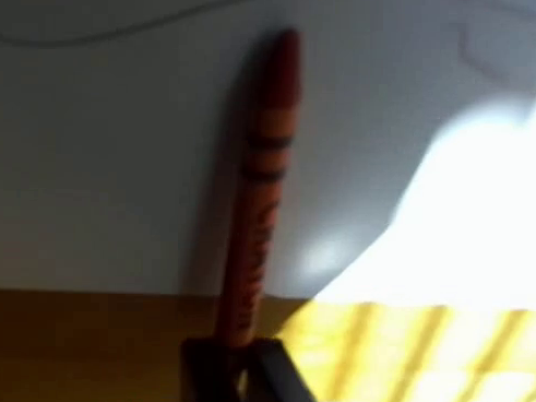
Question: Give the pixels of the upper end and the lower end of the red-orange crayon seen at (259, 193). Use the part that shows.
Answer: (291, 29) and (229, 346)

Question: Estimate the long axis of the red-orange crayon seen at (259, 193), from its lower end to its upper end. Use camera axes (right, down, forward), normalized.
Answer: [0.15, -0.76, -0.63]

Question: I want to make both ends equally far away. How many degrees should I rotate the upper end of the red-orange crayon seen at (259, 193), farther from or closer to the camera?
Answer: Turn it 40 deg farther from the camera

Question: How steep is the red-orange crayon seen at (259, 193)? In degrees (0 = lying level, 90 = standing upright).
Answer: 6 deg

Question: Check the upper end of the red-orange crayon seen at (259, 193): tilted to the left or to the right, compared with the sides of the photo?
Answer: Right

